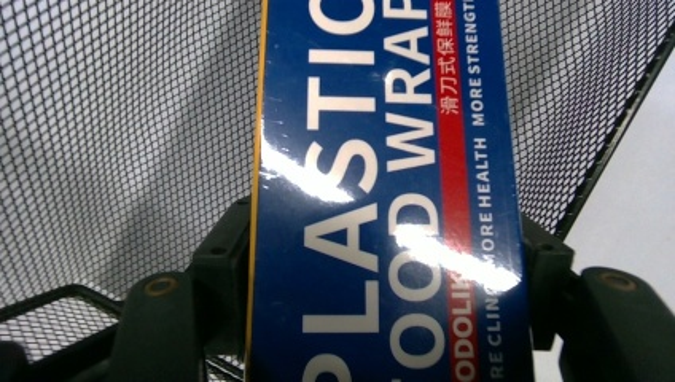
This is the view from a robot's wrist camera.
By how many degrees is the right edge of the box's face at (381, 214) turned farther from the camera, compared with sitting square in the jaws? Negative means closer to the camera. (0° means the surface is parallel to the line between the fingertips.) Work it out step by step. Normal (right, down, forward): (-0.02, -0.18, -0.98)
Line between the fingertips: (1.00, 0.01, 0.01)
Result: -1
